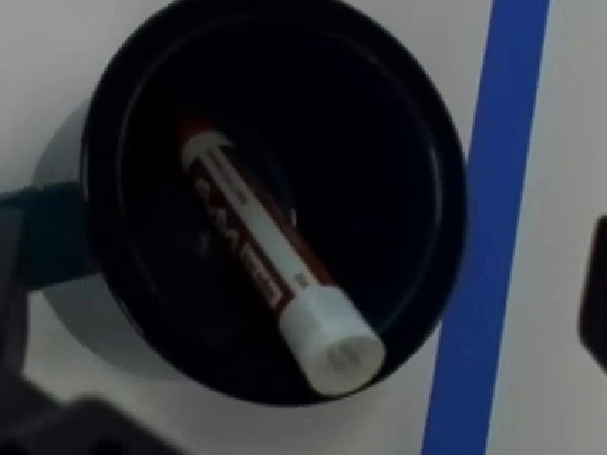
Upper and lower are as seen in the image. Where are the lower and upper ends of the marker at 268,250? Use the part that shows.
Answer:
361,387 and 181,120
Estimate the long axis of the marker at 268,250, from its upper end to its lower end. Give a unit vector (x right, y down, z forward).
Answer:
[0.43, 0.59, -0.69]
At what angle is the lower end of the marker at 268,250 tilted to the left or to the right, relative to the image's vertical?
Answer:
34 degrees right
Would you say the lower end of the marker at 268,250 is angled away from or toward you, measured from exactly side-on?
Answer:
toward
